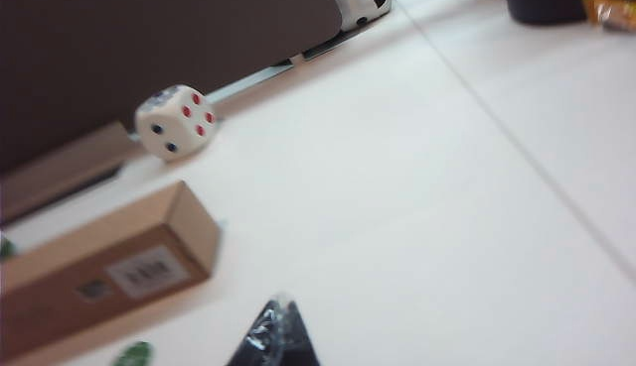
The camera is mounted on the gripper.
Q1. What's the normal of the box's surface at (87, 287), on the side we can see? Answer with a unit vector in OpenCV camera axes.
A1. (0.00, 0.53, -0.85)

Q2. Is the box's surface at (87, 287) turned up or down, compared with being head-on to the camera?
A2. Down

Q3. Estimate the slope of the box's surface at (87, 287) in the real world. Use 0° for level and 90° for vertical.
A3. 88 deg

